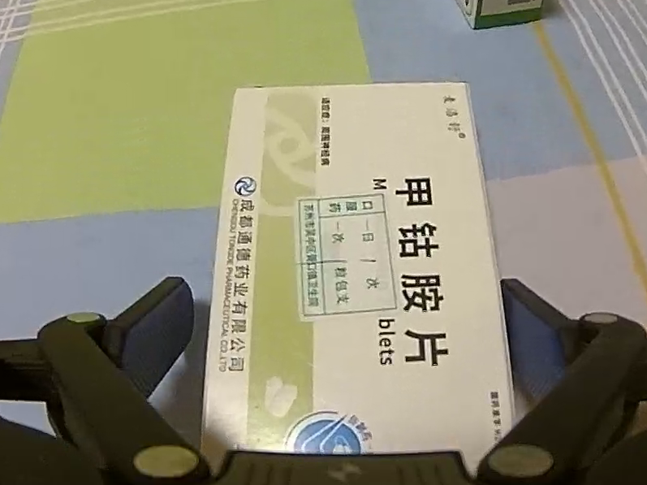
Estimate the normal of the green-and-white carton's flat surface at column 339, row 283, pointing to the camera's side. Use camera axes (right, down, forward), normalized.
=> (-0.03, -0.48, -0.88)
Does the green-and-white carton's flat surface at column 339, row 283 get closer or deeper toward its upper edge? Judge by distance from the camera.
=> Deeper
